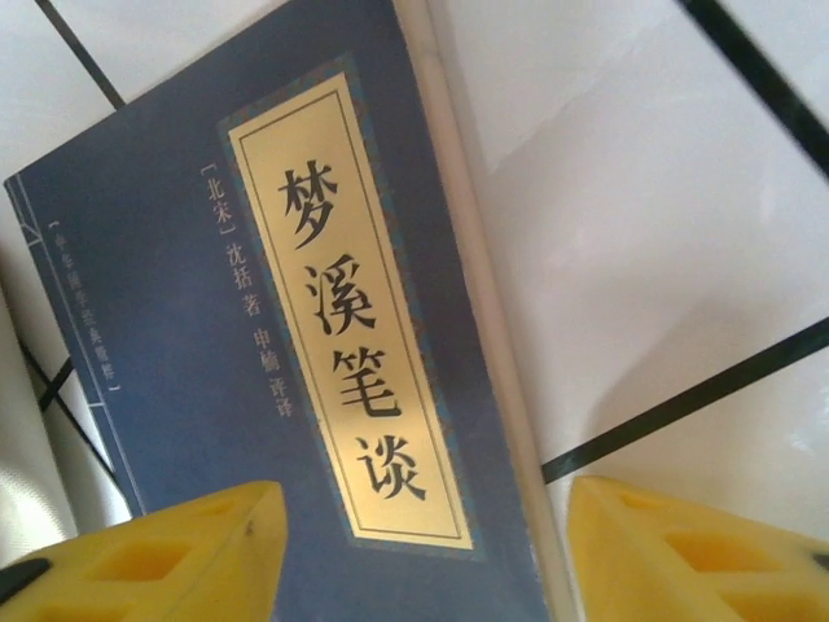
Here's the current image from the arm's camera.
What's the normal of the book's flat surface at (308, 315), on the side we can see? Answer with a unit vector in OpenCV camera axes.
[-0.42, 0.23, -0.87]
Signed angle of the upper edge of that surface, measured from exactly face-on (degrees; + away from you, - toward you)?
-18
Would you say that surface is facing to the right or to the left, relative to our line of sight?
Left
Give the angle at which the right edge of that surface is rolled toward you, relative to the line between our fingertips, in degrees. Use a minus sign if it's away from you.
25
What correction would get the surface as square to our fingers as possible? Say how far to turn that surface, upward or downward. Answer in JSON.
{"turn": "down", "degrees": 11}
